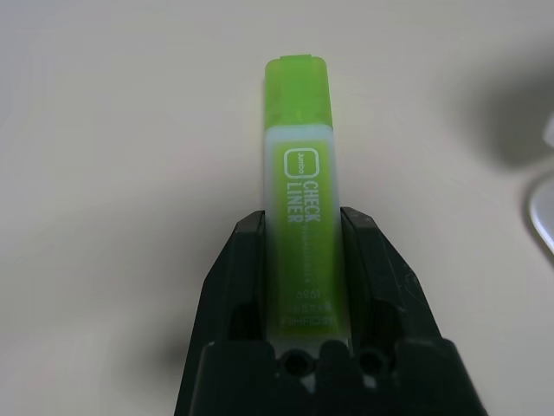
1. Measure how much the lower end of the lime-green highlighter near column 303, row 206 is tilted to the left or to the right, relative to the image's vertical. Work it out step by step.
Ends: lower column 308, row 355; upper column 297, row 55
Result: Right by 2°.
